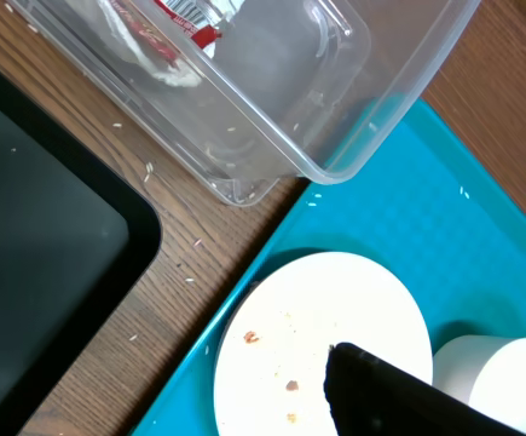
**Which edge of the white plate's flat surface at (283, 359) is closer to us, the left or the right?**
Left

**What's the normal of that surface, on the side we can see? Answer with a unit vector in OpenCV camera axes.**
x=0.53, y=0.01, z=-0.84

